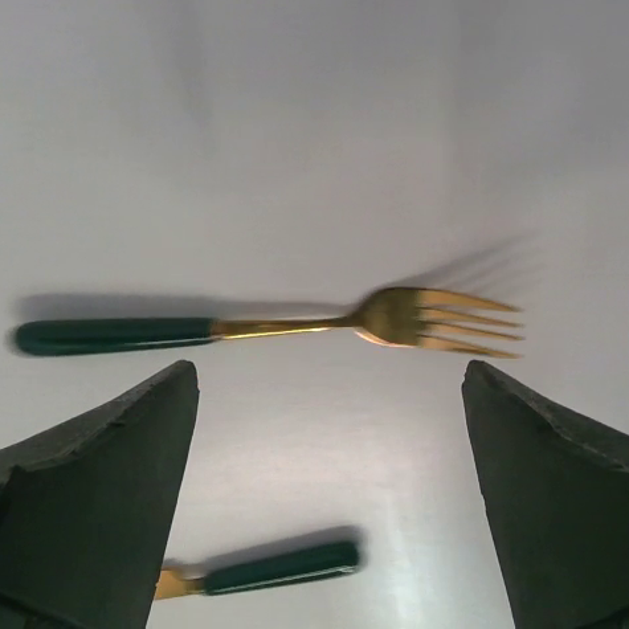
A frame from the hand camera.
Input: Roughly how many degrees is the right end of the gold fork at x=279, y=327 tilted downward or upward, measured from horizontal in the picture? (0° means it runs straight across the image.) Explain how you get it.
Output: Ends: right x=520, y=313; left x=15, y=341
Result: Upward by 3 degrees.
